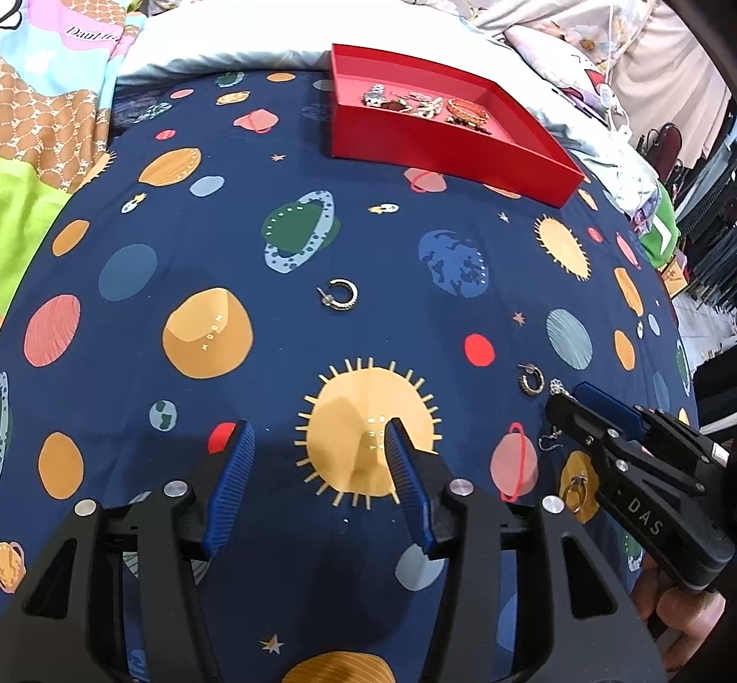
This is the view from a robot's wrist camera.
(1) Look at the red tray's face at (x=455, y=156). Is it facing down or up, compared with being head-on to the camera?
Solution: Down.
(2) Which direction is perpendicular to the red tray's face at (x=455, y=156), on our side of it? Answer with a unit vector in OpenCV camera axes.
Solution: (0.05, 0.91, -0.40)
